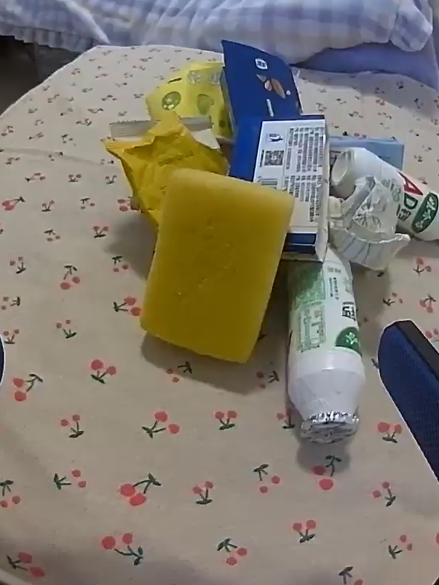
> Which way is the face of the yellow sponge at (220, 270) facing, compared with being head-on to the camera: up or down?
Down
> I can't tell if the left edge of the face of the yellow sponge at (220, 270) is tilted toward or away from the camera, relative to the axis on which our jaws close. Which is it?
Away
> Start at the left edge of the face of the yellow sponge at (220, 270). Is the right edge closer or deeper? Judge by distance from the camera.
Closer
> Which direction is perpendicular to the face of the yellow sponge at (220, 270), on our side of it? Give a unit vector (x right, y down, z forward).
(-0.20, 0.20, -0.96)
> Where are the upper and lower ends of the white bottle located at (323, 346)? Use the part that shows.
(316, 249) and (326, 443)
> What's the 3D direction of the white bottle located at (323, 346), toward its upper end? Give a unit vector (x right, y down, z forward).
(0.09, -0.79, 0.61)
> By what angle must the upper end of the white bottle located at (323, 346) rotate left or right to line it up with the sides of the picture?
Turn it 3 degrees right
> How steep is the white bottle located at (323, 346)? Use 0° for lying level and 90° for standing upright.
4 degrees
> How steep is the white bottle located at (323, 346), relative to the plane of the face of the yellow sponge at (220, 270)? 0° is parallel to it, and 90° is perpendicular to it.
49 degrees
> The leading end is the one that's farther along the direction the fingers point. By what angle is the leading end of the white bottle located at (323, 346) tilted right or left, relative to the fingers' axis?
8 degrees right
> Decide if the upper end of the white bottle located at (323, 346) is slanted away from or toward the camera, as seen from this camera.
Away
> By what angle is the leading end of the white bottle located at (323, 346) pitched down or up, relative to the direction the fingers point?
26 degrees up
